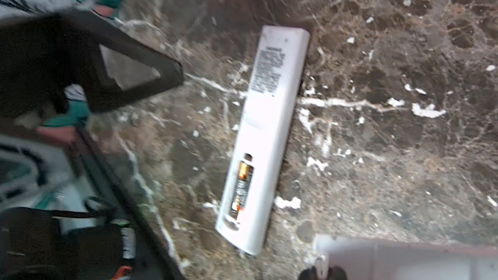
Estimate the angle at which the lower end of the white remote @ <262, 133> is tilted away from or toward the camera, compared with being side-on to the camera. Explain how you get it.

Ends: lower <236, 253>; upper <286, 24>
Axis, upper to lower (right, down, forward): (-0.21, 0.97, 0.14)
Result: Away from the camera by 8 degrees.

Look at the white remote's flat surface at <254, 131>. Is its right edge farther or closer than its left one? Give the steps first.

Normal (right, down, forward): (-0.76, -0.08, -0.64)
Result: Closer.

